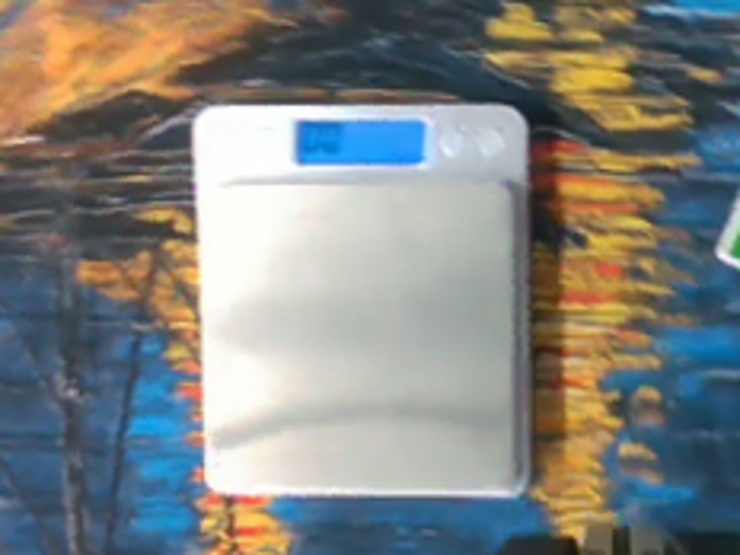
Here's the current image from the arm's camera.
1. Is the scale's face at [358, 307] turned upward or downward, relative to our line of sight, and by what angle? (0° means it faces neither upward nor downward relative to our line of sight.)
downward by 13 degrees
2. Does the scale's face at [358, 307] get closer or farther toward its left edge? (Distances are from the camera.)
farther
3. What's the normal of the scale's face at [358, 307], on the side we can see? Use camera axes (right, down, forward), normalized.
[-0.25, 0.19, -0.95]
